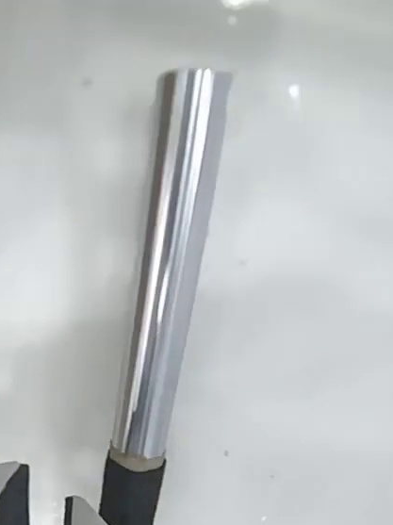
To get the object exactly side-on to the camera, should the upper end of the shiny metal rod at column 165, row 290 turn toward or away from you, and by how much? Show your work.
Ends: upper column 202, row 68; lower column 135, row 458
Axis, lower to upper (right, down, forward): [0.14, -0.99, 0.00]
Result: turn it 4 degrees away from me

